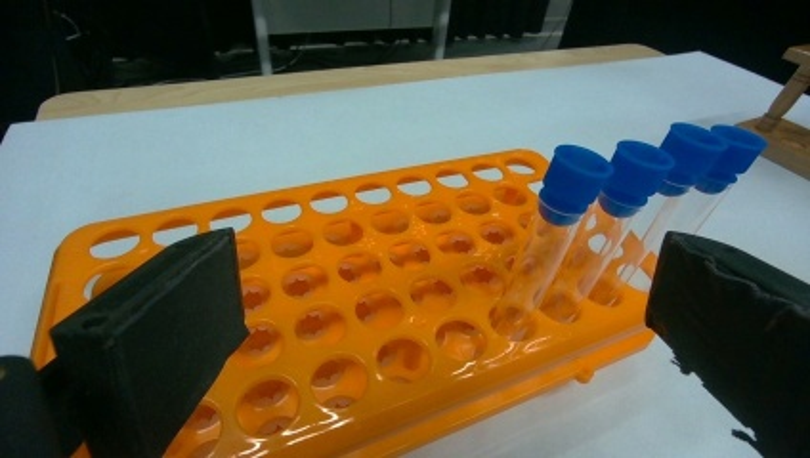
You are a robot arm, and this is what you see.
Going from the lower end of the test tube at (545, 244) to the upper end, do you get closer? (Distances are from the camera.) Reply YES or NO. YES
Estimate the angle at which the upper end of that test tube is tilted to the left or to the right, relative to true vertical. 0 deg
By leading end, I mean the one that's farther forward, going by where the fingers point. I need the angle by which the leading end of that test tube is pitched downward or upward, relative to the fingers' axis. 61 deg down
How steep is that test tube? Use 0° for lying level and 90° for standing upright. 85 deg
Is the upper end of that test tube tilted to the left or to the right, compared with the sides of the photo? right
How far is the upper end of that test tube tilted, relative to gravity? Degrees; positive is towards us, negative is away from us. 5
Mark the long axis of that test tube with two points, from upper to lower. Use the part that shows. (588, 149) and (504, 335)
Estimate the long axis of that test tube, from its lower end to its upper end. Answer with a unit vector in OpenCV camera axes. (0.05, -0.69, -0.73)
